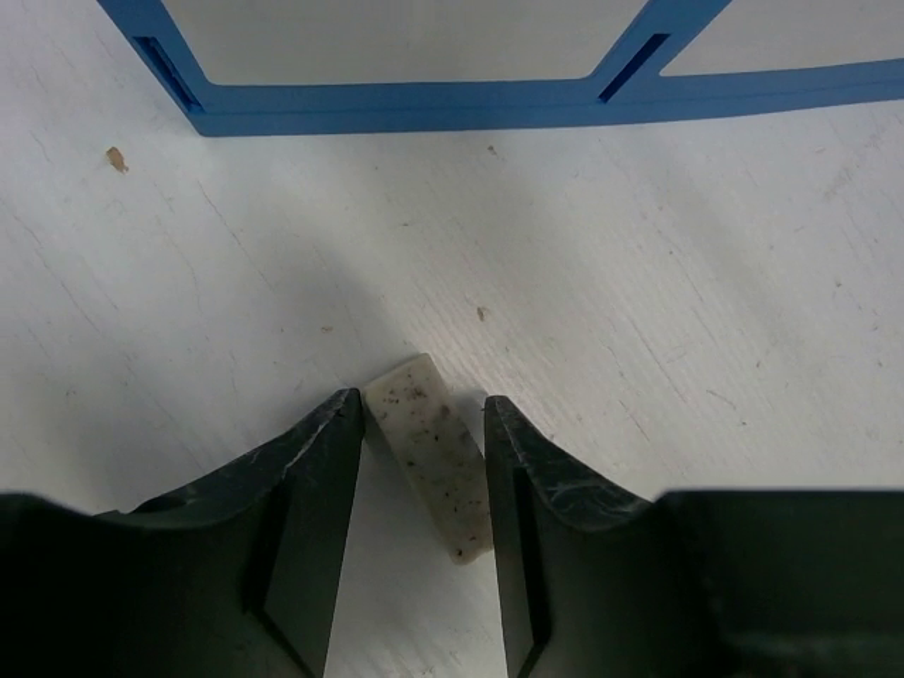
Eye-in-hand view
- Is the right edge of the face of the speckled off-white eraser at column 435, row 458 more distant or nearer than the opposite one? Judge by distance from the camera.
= more distant
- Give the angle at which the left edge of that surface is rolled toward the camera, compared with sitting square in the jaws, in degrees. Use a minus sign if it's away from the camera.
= 14
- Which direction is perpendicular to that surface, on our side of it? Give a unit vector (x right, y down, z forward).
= [0.26, -0.07, -0.96]
